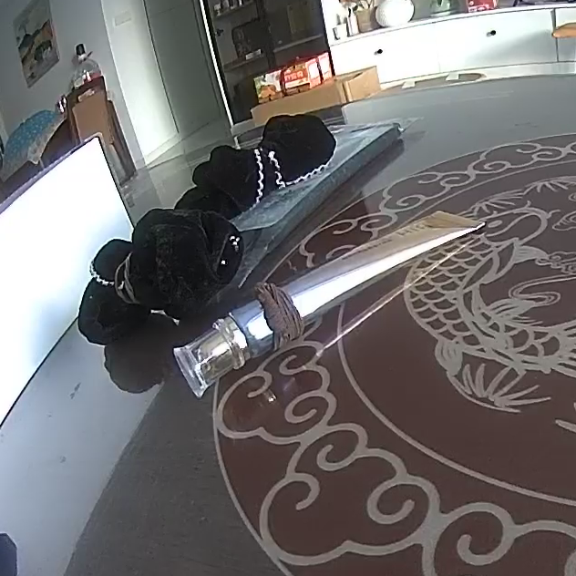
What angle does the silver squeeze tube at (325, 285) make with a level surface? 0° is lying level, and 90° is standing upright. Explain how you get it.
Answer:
Ends: right (477, 213); left (182, 375)
Axis, left to right (right, down, forward): [0.83, -0.42, 0.37]
Up: [-0.39, -0.81, -0.43]
Result: 8°.
